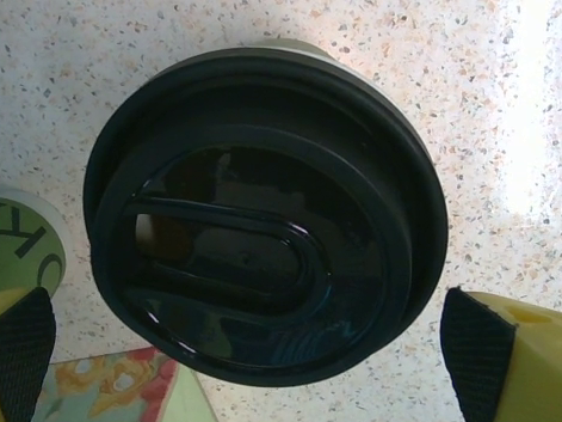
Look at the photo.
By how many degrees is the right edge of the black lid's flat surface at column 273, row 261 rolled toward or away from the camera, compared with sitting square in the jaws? toward by 8 degrees
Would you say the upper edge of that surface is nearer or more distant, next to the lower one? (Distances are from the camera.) nearer
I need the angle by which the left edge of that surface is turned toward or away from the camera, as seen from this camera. away by 7 degrees
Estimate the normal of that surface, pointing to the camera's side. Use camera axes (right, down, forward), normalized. [-0.08, 0.51, -0.86]
